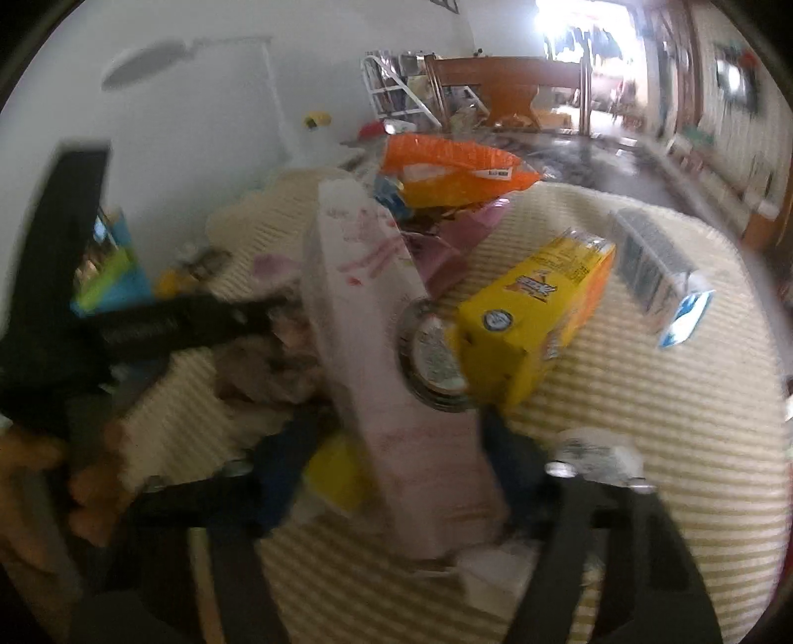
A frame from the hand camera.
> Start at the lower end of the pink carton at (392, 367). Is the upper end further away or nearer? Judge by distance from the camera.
Further away
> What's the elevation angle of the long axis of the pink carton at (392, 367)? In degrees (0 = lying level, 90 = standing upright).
31 degrees
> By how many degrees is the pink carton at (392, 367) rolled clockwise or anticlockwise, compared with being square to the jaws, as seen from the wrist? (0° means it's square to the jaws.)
Anticlockwise by 22 degrees
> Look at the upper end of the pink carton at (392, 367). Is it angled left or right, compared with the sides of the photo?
Left
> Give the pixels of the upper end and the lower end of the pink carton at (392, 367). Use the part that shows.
(327, 180) and (462, 552)
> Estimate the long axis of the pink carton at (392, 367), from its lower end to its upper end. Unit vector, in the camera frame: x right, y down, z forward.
[-0.34, -0.91, 0.23]
